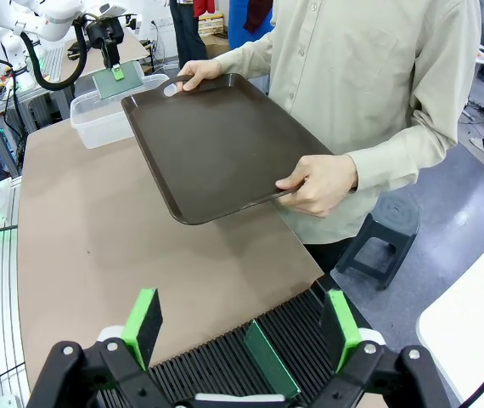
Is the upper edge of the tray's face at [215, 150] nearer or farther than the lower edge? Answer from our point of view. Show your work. Normal (right, down, forward): (0.08, -0.66, -0.75)
Result: Farther.
